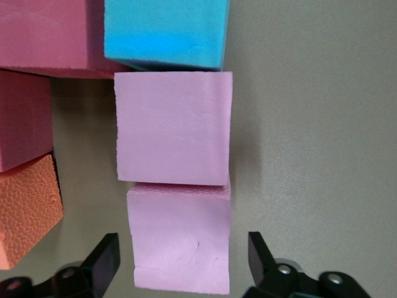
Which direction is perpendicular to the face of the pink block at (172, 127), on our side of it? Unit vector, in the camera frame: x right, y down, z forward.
[-0.08, 0.18, -0.98]
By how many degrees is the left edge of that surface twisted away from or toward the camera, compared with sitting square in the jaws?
5° away from the camera.
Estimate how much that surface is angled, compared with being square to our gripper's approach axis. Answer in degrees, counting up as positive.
-4
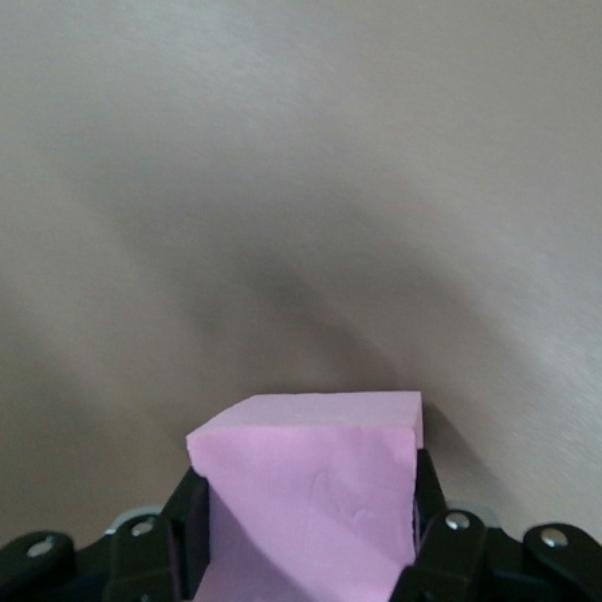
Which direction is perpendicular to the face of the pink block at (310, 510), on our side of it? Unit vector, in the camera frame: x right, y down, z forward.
[-0.25, -0.03, -0.97]
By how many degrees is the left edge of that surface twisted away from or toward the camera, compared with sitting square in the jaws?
10° away from the camera.
